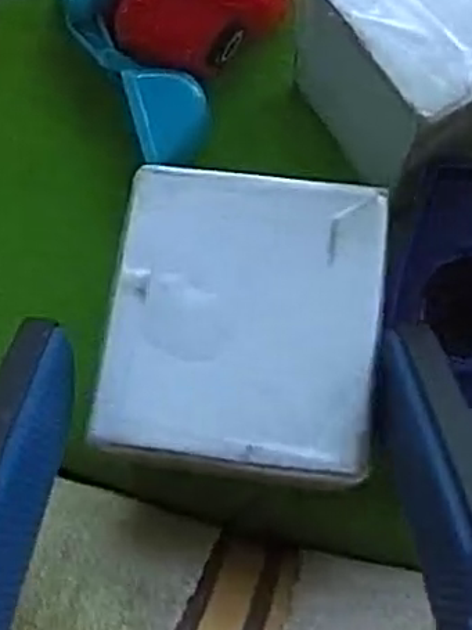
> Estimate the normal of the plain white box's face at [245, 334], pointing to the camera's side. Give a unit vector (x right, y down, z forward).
x=-0.05, y=-0.22, z=-0.97
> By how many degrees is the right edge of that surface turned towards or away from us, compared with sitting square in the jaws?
Towards by 3°.
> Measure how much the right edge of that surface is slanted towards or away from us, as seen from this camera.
Towards by 2°.
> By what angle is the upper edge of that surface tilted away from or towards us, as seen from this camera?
Away by 12°.
